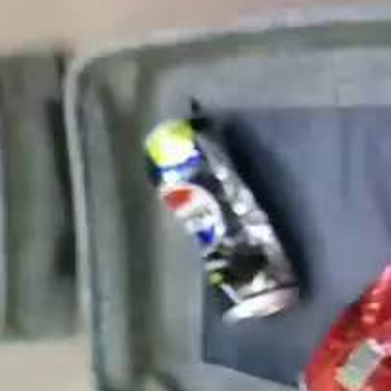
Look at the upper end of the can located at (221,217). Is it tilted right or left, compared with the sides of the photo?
Left.
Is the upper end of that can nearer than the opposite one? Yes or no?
No.
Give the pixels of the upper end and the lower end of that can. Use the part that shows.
(160,124) and (275,314)
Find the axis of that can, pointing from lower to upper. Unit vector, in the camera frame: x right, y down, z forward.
(-0.52, -0.81, 0.26)
